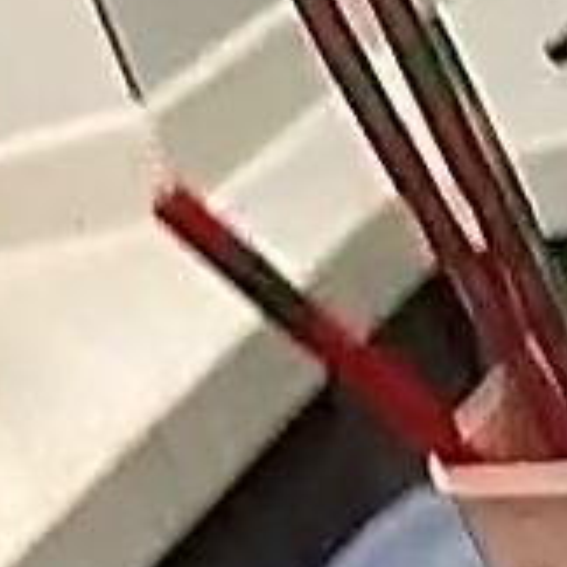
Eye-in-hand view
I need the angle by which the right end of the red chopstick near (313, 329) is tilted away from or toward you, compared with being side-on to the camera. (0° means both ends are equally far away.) away by 18°
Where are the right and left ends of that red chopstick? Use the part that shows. (474, 465) and (155, 190)
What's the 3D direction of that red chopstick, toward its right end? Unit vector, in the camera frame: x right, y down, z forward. [0.73, 0.62, 0.28]
